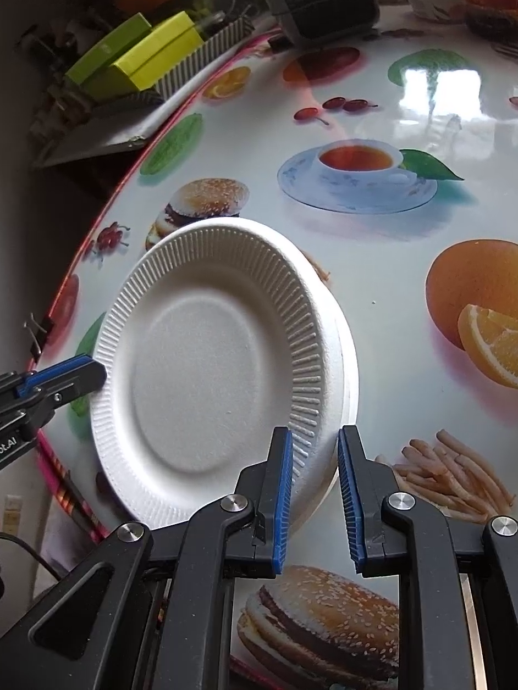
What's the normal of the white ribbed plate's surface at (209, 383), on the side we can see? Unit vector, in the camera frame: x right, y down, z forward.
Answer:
(-0.52, -0.17, -0.84)
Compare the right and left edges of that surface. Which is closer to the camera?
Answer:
The right edge
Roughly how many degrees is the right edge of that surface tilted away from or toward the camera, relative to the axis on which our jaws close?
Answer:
23° toward the camera
